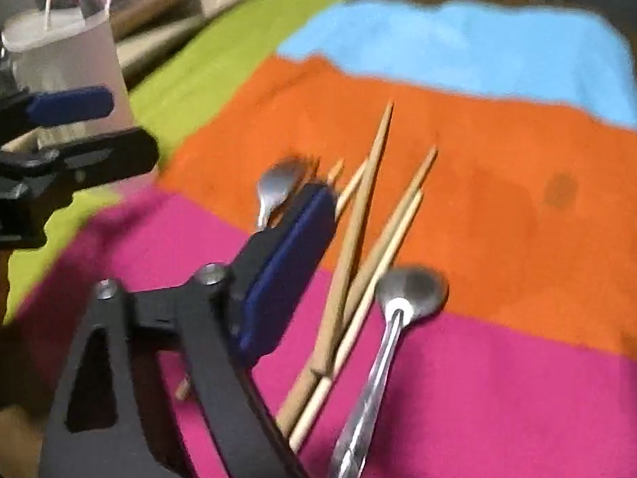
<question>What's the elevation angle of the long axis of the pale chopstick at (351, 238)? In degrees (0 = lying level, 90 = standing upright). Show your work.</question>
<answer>Ends: upper (391, 102); lower (319, 373)
Axis, lower to upper (right, down, forward): [0.28, -0.77, 0.58]
Up: [-0.21, -0.67, -0.71]
Result: 2°</answer>
